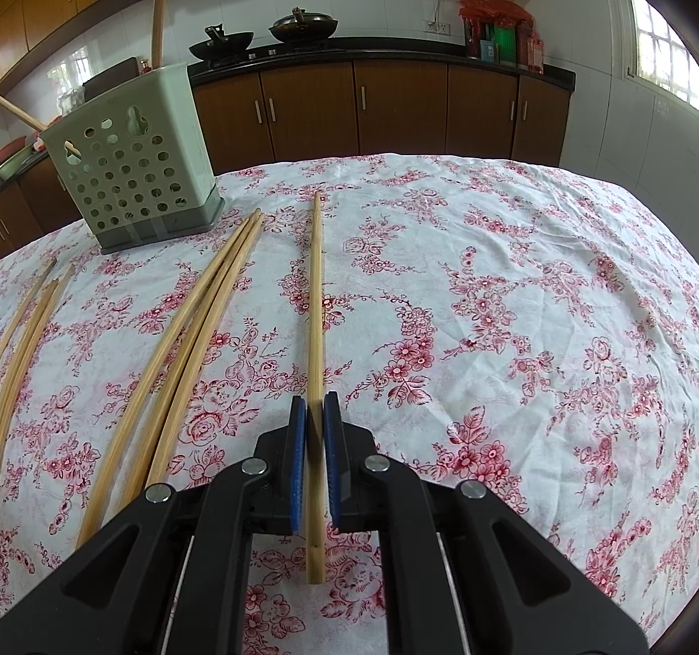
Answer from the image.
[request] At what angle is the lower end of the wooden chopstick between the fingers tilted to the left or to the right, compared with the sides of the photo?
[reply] 0°.
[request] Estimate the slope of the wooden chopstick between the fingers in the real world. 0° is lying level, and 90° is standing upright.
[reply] 1°.
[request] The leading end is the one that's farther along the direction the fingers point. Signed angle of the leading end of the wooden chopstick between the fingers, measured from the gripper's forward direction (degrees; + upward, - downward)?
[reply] 36
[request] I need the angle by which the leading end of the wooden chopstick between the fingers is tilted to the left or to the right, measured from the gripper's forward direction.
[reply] 1° right.
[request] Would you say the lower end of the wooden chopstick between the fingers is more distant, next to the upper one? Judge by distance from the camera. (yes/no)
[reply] No.
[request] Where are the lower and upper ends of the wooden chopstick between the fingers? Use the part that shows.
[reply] <313, 584> and <316, 191>
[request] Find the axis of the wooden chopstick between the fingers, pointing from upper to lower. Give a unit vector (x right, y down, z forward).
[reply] [0.06, 0.77, -0.63]
